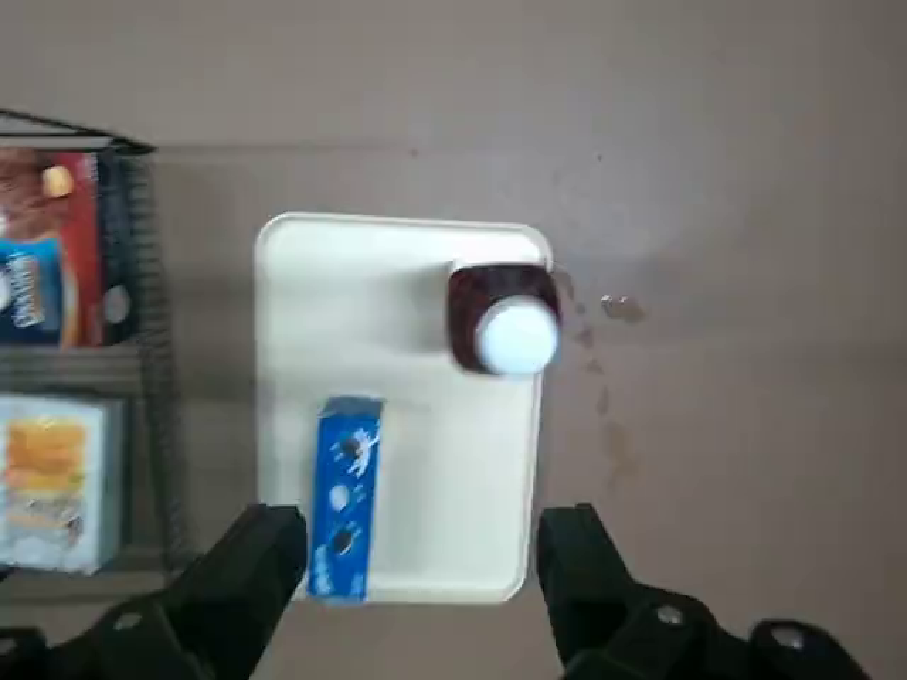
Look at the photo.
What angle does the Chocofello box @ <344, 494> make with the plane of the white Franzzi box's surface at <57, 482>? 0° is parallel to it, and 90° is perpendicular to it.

0°

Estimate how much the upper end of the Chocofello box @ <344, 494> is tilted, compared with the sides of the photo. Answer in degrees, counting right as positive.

4

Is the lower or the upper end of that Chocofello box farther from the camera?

lower

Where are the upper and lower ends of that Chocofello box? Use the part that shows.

<350, 396> and <336, 601>

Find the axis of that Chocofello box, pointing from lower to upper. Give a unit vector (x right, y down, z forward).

(0.10, -0.99, -0.13)

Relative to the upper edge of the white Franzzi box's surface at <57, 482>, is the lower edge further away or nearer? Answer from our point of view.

further away

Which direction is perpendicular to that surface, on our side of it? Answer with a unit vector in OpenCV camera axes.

(0.03, 0.13, -0.99)

